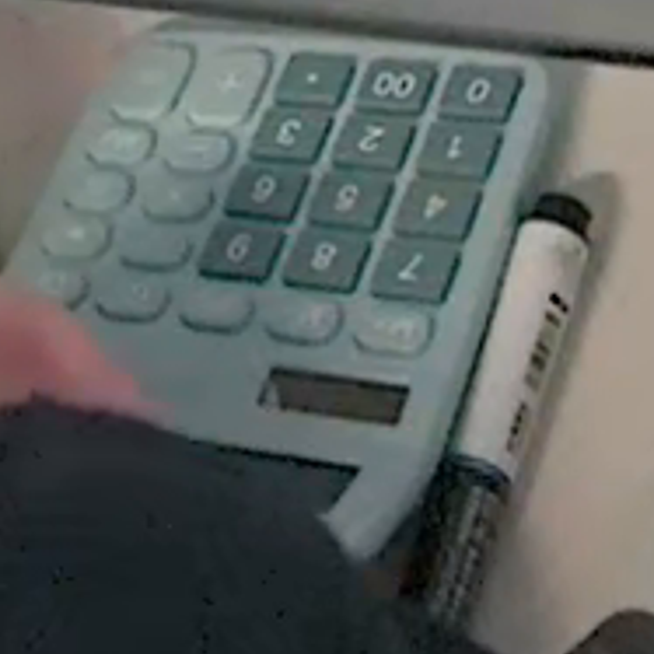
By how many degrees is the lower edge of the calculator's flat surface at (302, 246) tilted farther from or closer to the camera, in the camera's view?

closer by 41°

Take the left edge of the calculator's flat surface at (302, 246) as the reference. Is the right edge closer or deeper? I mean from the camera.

closer

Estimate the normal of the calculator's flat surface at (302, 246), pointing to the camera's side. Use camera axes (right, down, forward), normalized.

[-0.25, -0.61, -0.75]

